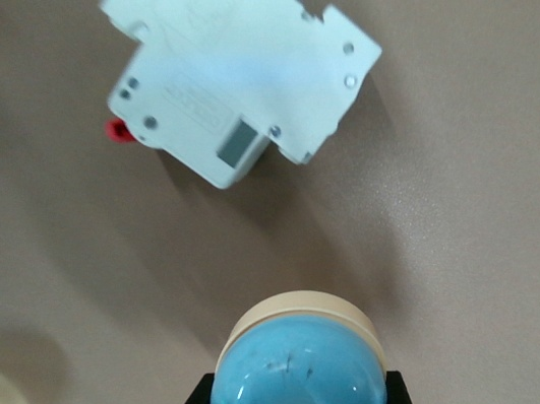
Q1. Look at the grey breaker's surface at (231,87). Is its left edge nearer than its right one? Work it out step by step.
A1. Normal (right, down, forward): (-0.12, 0.18, -0.98)
Result: nope

